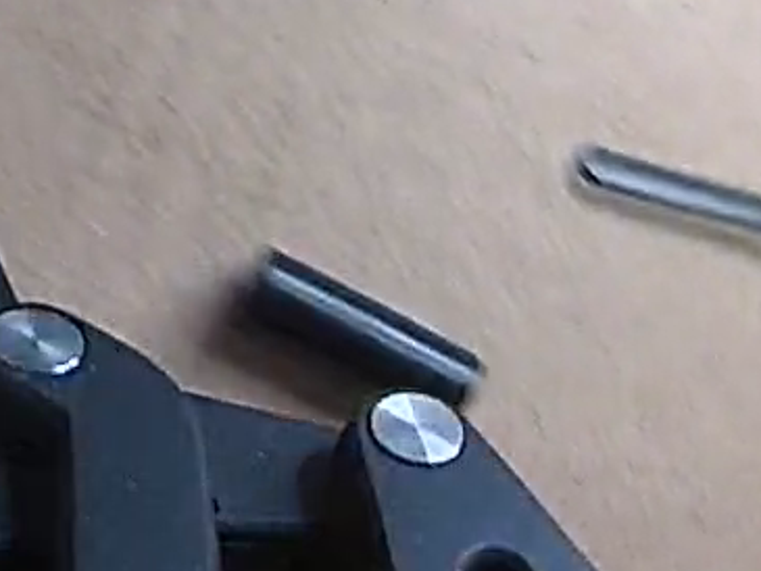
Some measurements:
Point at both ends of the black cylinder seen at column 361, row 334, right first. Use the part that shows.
column 478, row 385 and column 242, row 281
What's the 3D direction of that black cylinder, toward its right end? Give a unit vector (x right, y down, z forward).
(0.83, 0.39, 0.39)
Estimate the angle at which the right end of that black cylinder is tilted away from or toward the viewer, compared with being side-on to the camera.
24 deg away from the viewer.
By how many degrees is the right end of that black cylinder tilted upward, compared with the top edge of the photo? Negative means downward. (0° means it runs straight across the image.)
-24
